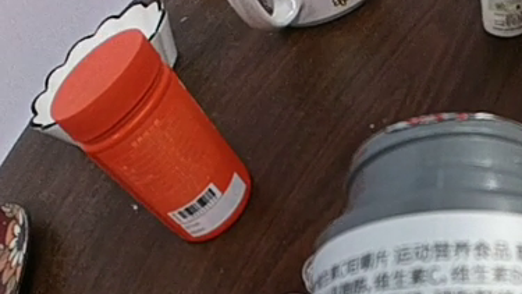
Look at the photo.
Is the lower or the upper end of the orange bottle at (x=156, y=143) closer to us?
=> The upper end.
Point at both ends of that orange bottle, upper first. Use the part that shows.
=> (x=85, y=57) and (x=229, y=225)
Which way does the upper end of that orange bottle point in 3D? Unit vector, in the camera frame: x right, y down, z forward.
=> [-0.44, -0.65, -0.61]
